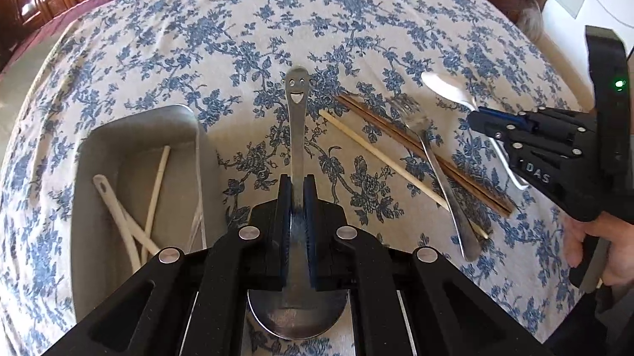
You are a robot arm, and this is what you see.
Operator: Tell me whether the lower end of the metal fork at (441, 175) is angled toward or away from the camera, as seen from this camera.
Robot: Toward.
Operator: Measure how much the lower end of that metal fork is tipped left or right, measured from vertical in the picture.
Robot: Right by 24°.
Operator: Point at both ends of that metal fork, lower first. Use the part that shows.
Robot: (474, 260) and (398, 92)
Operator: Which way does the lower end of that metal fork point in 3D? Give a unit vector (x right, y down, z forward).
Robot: (0.25, 0.90, -0.36)
